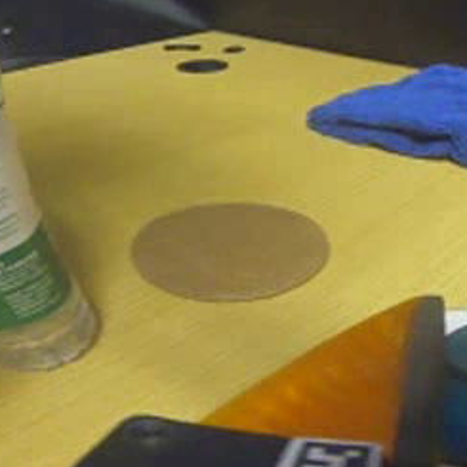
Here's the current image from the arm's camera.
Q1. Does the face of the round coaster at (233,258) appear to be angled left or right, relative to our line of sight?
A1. left

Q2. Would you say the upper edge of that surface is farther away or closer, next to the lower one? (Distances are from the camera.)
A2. farther away

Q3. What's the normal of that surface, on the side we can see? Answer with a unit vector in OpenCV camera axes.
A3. [-0.13, -0.83, -0.54]

